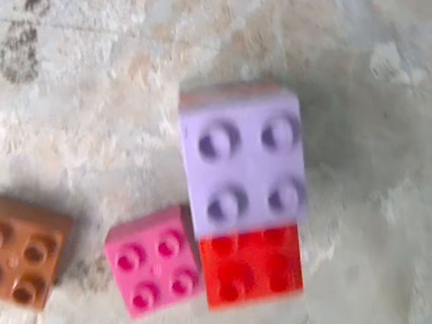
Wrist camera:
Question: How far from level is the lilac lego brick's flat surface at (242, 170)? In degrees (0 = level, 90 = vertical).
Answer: 7 degrees

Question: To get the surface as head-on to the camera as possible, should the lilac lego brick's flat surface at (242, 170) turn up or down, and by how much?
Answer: turn it up by 21 degrees

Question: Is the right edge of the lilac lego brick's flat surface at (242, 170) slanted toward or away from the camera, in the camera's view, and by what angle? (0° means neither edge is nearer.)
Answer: away by 6 degrees

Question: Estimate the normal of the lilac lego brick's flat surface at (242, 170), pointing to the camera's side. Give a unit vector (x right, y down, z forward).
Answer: (0.04, 0.35, -0.94)

